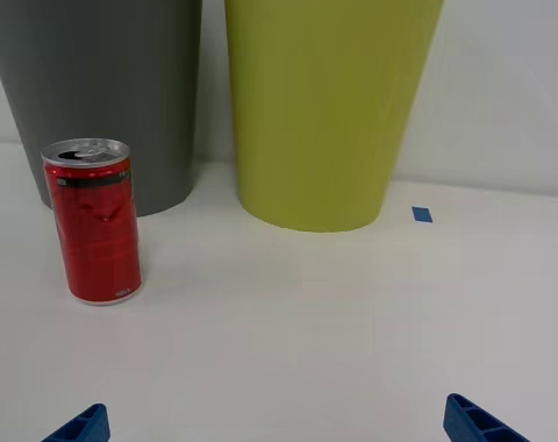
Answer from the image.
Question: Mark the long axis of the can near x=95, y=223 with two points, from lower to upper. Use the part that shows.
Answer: x=108, y=303 and x=82, y=138

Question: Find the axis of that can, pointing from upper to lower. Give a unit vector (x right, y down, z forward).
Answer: x=-0.07, y=0.90, z=0.43

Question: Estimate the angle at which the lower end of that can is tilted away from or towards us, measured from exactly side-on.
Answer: 26 deg away

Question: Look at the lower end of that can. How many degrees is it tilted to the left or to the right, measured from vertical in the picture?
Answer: 9 deg right

